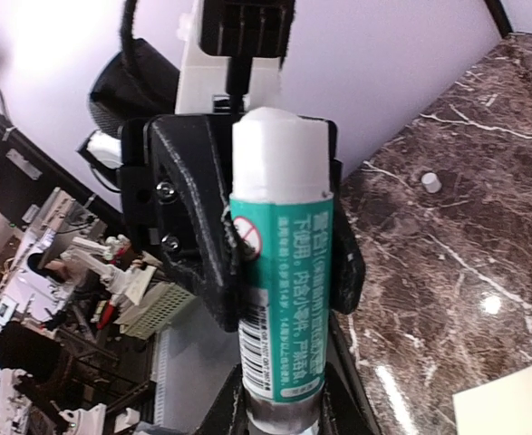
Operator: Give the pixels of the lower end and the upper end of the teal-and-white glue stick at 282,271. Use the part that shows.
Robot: 285,434 and 279,107
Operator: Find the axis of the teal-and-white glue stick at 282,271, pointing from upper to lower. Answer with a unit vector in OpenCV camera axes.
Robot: x=0.03, y=0.99, z=0.16
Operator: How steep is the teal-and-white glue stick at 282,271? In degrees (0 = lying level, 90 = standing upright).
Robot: 42 deg
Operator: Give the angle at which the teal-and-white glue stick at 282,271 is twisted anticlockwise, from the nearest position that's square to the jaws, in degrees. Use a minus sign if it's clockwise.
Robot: 1
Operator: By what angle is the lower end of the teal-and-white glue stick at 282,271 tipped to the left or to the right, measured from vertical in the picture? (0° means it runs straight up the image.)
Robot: to the right by 1 deg
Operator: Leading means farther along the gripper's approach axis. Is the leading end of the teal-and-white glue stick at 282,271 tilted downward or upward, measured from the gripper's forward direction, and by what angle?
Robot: upward by 74 deg
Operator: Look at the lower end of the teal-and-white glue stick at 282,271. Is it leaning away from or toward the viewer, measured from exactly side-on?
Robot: away from the viewer
